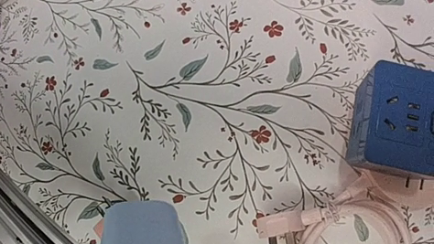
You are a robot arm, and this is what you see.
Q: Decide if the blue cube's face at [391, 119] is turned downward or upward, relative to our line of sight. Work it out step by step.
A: Normal (right, down, forward): x=-0.25, y=-0.15, z=-0.96
Result: Upward
